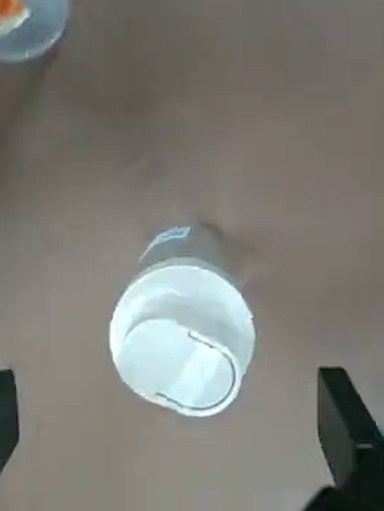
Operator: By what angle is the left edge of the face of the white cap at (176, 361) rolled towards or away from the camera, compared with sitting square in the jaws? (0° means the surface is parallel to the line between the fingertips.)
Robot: Towards by 9 degrees.
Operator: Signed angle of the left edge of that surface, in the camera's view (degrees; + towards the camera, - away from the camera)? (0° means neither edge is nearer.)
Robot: 7
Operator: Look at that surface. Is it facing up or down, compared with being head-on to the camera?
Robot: Down.
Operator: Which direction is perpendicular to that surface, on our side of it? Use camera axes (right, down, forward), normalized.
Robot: x=0.13, y=0.19, z=-0.97
